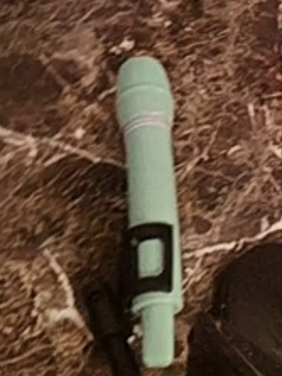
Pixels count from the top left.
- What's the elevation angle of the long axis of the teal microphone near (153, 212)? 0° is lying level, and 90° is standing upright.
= 4 deg
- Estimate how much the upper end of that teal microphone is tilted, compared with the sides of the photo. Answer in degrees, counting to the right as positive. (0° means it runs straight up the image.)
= -3
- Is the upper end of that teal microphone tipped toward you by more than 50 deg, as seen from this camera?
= no
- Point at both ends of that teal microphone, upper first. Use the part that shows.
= (140, 56) and (156, 368)
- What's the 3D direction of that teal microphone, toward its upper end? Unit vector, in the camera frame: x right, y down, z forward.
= x=-0.06, y=-0.86, z=0.51
